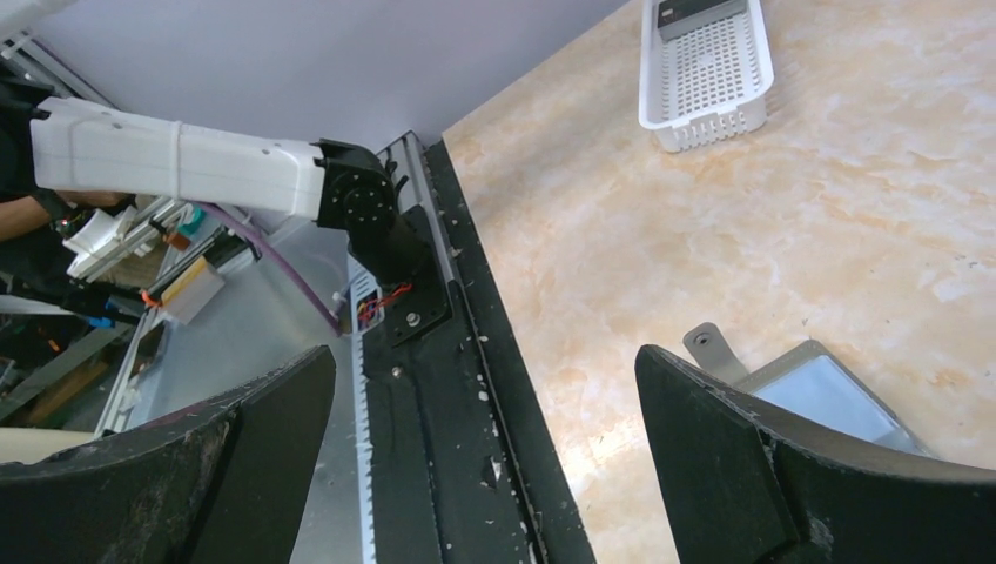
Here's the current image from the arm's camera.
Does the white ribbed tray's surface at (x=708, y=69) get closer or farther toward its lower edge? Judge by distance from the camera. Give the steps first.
Normal (right, down, forward): [-0.50, -0.56, -0.66]
Result: closer
